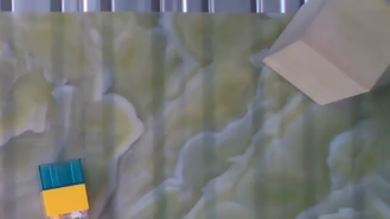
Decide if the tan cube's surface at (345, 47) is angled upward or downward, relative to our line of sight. upward
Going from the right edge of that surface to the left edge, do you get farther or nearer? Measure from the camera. nearer
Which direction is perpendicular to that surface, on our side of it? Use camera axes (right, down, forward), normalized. x=0.30, y=-0.15, z=-0.94
